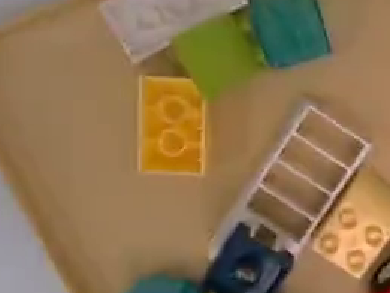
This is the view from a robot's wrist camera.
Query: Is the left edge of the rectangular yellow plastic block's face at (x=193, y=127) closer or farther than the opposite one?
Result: farther
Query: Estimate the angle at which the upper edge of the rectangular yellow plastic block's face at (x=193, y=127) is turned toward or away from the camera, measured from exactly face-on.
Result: 5° toward the camera
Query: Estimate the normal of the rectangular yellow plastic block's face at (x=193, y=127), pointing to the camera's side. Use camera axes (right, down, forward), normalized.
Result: x=-0.22, y=0.11, z=-0.97
